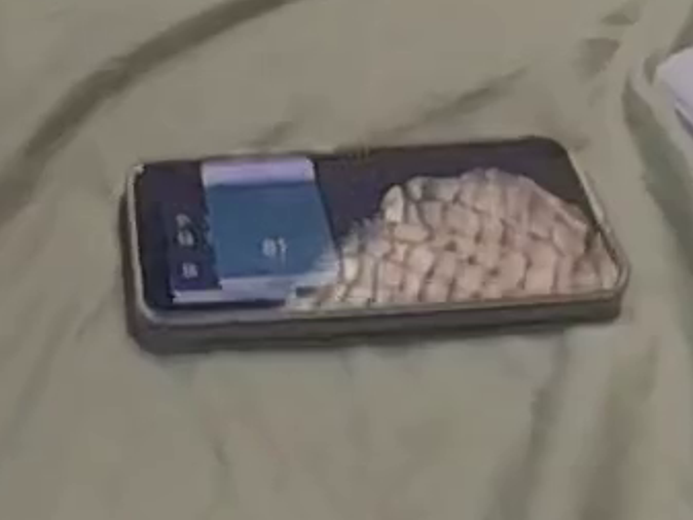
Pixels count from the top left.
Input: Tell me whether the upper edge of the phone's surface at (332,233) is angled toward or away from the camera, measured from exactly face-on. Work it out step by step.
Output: Normal (right, down, forward): [0.13, -0.74, -0.66]
Result: away
